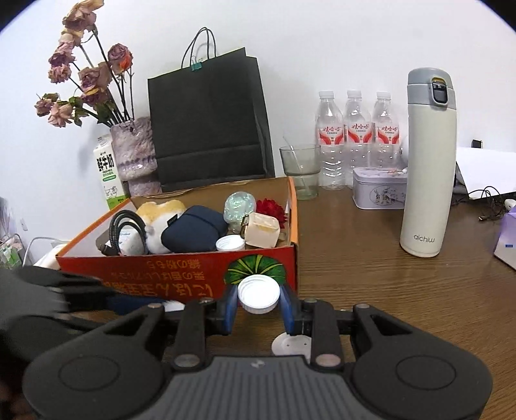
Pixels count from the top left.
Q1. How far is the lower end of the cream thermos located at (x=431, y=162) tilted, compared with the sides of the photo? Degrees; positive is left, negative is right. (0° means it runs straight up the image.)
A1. 3

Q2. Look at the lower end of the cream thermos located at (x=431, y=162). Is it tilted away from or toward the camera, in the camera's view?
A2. Away.

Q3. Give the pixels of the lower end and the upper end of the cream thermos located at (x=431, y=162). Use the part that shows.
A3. (x=417, y=257) and (x=426, y=67)

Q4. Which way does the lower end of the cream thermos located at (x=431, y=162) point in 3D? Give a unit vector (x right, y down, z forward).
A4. [0.15, 0.91, 0.38]

